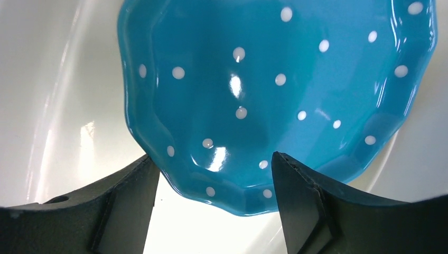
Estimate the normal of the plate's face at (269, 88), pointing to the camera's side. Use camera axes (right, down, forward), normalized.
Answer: (0.18, 0.37, -0.91)
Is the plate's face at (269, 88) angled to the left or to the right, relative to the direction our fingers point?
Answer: To the right
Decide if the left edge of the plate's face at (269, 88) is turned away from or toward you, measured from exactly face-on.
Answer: Toward me
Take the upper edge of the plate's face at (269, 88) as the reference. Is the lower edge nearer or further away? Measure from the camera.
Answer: Further away
